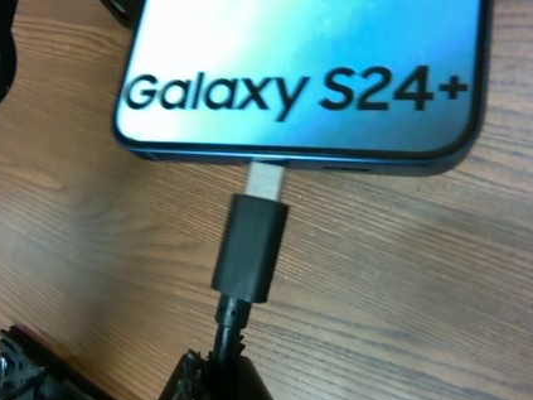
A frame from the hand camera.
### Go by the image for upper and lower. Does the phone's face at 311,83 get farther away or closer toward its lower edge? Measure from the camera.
Closer

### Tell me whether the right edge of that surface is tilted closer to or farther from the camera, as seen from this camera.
Closer

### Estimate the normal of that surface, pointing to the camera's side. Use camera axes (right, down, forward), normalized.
[-0.26, -0.25, -0.93]

